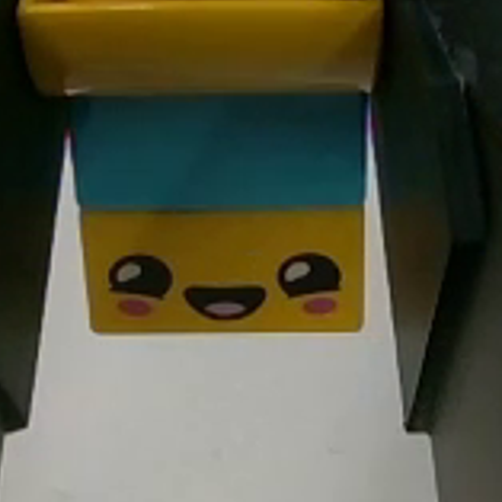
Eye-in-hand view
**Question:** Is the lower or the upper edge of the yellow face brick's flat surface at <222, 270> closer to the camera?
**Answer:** Upper

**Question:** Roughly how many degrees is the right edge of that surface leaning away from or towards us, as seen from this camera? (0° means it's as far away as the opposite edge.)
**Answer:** Towards by 3 degrees

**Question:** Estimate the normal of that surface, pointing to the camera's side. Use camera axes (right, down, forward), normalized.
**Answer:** [-0.01, 0.74, -0.67]

